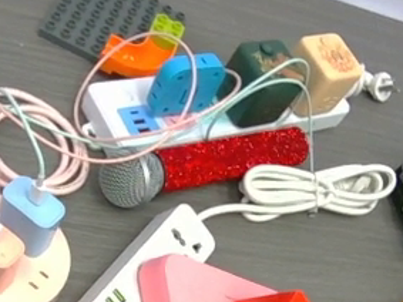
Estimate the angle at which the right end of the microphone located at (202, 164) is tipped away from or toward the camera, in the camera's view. away by 44°
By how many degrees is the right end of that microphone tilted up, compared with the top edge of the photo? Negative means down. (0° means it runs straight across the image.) 14
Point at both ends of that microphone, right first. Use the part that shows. (307, 138) and (101, 188)
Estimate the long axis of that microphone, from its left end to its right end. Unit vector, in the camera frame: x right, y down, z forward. (0.72, -0.15, 0.68)
